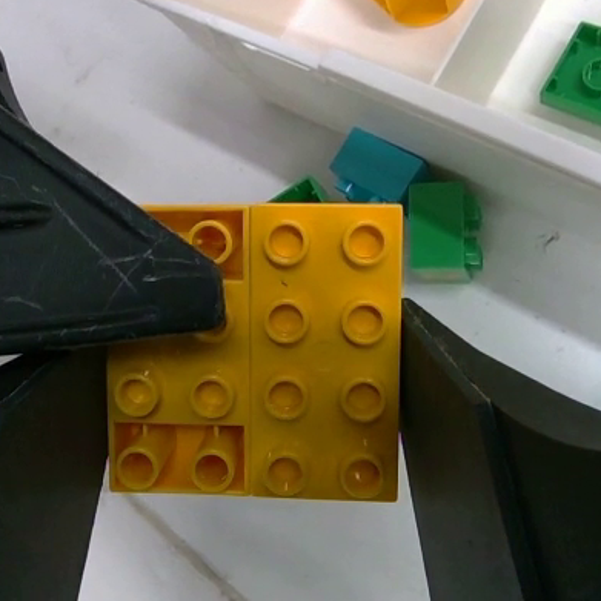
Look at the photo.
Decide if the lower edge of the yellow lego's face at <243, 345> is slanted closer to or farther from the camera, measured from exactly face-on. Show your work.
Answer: Normal (right, down, forward): (0.00, 0.11, -0.99)
Result: farther
